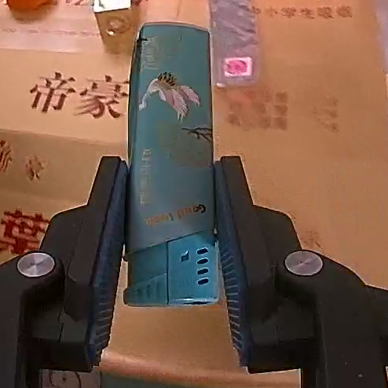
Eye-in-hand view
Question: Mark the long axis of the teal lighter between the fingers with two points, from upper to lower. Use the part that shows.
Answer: x=168, y=23 and x=173, y=305

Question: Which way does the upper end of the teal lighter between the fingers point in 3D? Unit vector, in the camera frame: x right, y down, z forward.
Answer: (-0.04, -0.96, 0.29)

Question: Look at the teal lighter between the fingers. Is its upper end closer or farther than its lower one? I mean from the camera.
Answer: farther

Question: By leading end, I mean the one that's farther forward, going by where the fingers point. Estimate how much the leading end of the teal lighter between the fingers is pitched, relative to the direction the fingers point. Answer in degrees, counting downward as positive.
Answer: -41

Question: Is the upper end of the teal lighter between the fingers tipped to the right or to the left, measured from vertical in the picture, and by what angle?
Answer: 1 degree to the left

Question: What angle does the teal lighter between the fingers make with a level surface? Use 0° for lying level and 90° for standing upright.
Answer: 8 degrees

